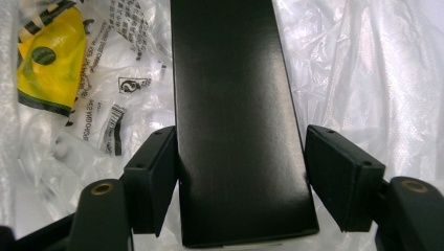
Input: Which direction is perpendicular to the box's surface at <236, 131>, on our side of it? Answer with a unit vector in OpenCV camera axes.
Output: [-0.02, -0.26, -0.97]
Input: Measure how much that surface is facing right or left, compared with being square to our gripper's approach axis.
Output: 2 deg left
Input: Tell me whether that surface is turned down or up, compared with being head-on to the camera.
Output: up
